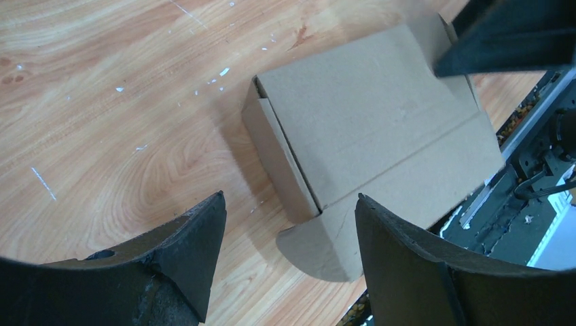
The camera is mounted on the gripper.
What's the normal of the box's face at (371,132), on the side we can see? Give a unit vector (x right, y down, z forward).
(0.33, -0.13, -0.93)
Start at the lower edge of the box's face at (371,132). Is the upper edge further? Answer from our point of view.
yes
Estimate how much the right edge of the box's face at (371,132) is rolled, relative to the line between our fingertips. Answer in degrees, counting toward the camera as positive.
-20
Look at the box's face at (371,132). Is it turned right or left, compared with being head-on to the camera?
right
